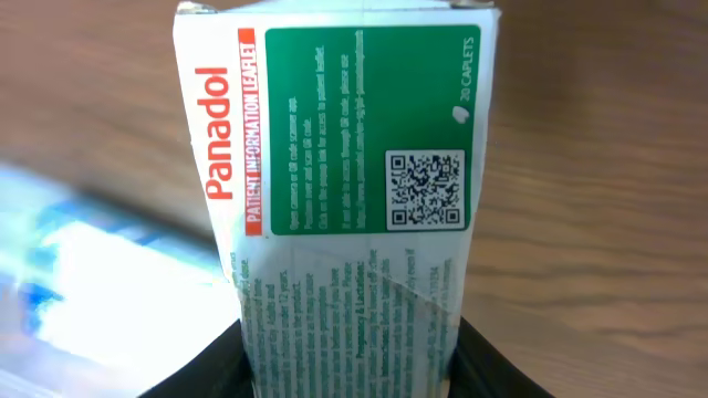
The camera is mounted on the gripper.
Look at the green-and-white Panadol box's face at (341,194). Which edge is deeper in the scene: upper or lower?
Lower
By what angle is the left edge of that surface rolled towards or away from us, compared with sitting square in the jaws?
Away by 1 deg
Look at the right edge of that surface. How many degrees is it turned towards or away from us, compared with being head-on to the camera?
Towards by 3 deg
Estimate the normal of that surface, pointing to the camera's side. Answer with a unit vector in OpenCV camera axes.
[-0.01, 0.19, -0.98]
